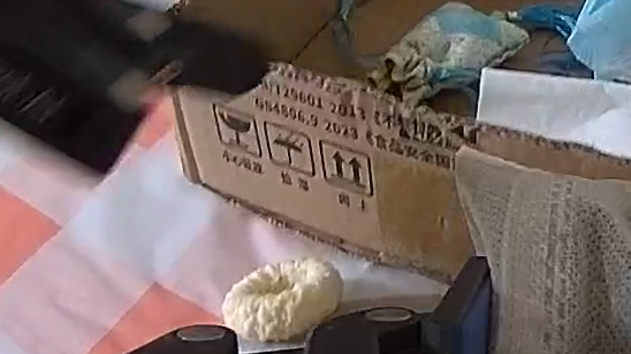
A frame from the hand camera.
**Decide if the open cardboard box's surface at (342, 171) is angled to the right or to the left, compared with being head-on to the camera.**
Left

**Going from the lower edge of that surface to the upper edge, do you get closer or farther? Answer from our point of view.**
Closer

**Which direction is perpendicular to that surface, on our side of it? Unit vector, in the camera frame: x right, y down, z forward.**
[-0.54, 0.60, -0.60]

